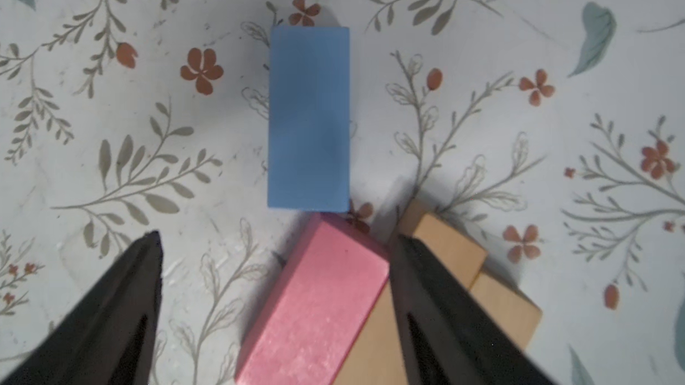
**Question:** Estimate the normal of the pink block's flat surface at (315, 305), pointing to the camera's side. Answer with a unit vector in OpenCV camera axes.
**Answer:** x=0.13, y=0.31, z=-0.94

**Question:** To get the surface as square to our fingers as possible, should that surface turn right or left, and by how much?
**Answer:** Turn it right by 1°

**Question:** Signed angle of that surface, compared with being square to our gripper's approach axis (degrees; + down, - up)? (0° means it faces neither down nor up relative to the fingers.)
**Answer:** -28

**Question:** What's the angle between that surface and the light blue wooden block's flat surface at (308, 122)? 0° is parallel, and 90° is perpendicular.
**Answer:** 1°

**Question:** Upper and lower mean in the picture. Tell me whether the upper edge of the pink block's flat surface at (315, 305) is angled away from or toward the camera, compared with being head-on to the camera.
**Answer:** Toward the camera

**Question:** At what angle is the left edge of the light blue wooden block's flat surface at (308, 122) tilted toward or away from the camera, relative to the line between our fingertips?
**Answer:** Away from the camera by 2°

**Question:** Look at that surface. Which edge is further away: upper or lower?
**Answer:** The lower edge

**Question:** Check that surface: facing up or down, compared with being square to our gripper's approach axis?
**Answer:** Up

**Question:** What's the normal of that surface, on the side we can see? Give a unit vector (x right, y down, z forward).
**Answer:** x=0.12, y=0.30, z=-0.95

